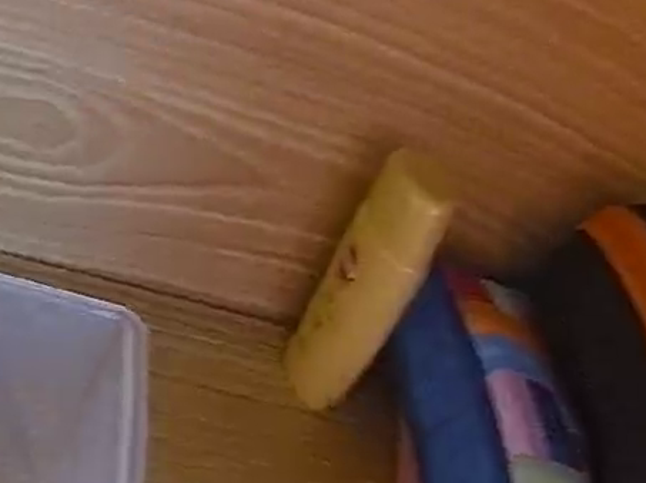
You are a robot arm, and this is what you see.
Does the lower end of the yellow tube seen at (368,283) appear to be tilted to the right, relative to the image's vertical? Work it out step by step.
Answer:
Ends: lower (300,404); upper (429,158)
Result: no
